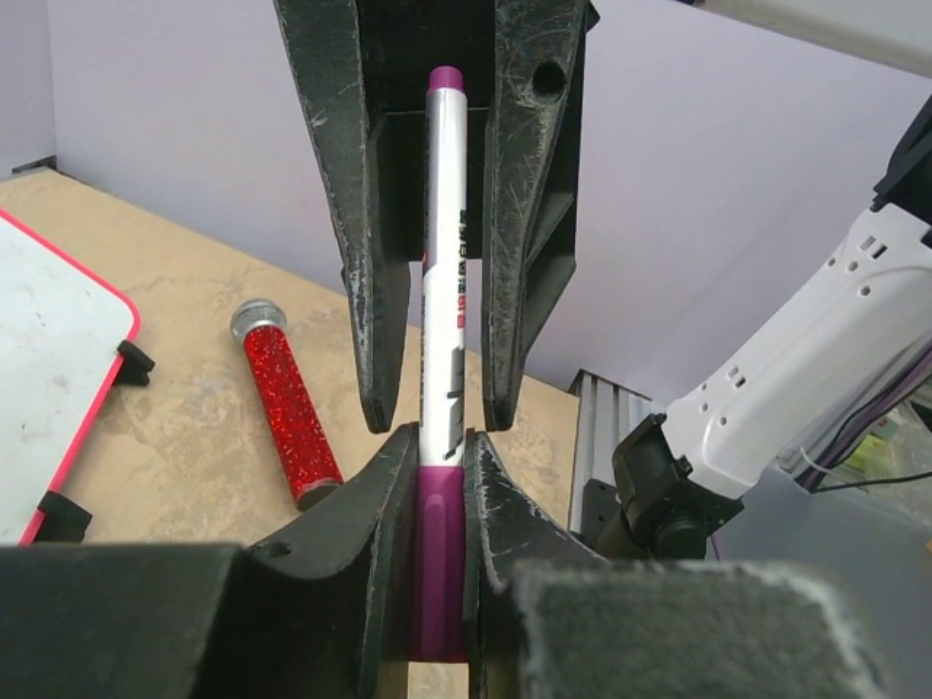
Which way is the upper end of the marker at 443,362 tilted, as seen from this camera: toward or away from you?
Away from me.

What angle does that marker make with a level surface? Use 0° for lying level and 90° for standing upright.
38 deg.

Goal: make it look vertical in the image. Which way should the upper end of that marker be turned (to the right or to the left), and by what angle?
Turn it 1 deg to the left.

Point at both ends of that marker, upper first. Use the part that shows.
449,67 and 438,660

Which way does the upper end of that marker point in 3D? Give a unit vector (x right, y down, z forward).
[0.01, -0.97, 0.26]

